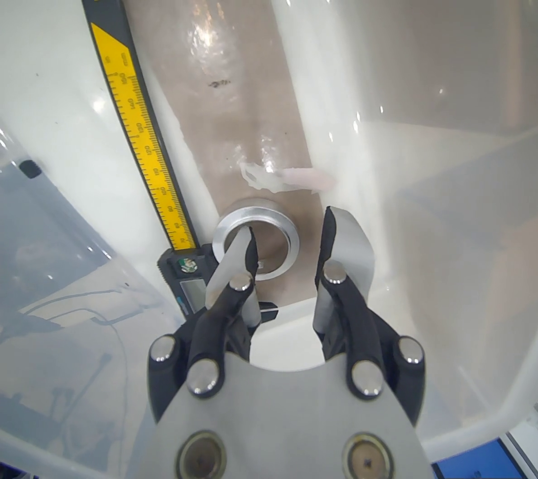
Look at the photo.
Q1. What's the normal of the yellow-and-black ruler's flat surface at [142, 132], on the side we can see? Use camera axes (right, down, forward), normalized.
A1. [0.02, 0.48, -0.88]

